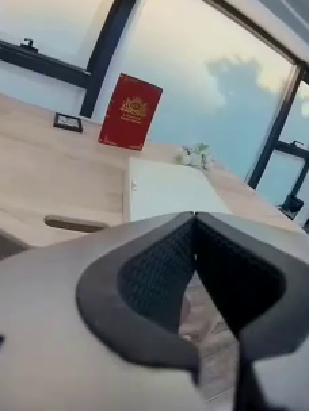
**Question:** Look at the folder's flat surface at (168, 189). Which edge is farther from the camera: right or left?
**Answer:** Right

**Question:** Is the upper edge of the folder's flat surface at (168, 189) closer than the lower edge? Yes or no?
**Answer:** No

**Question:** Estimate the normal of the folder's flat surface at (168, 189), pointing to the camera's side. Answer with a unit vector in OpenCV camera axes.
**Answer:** x=0.29, y=-0.78, z=-0.55

